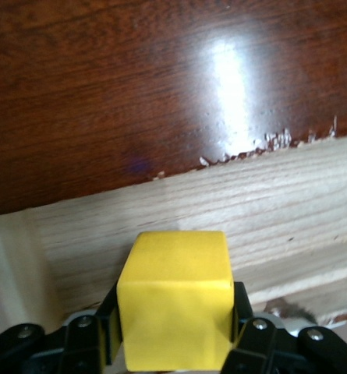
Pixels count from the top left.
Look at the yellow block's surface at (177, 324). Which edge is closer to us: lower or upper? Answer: Upper
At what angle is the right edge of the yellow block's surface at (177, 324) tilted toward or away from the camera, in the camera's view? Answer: 4° toward
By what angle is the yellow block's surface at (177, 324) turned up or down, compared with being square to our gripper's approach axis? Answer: 9° down
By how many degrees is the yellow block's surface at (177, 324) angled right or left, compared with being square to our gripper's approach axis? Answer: 0°
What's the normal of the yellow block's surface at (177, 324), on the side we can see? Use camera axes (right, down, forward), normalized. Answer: [-0.08, 0.27, -0.96]
